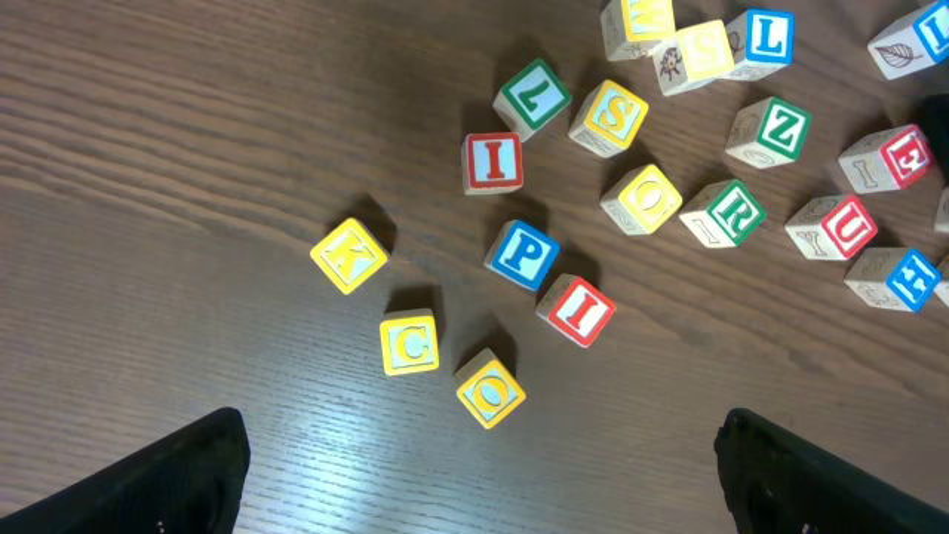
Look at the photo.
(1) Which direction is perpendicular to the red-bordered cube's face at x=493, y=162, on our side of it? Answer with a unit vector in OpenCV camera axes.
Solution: (0.10, 0.05, -0.99)
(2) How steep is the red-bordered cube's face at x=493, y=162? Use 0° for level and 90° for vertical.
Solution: 2°
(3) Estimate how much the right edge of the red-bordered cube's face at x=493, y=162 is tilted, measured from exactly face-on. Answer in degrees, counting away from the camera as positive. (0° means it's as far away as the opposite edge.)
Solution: 8
